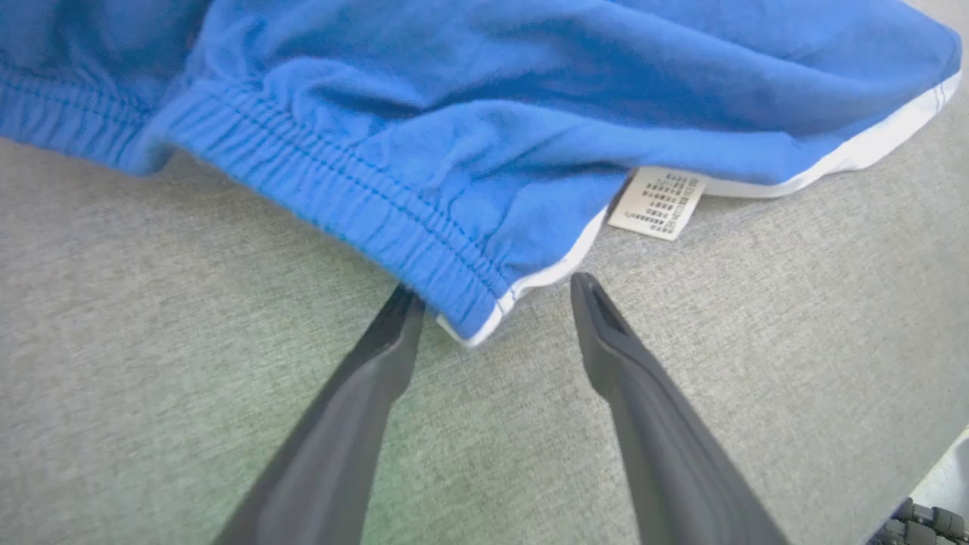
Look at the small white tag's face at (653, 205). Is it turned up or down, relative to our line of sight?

Down.

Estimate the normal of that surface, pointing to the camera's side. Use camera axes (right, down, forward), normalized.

x=0.06, y=0.29, z=-0.96

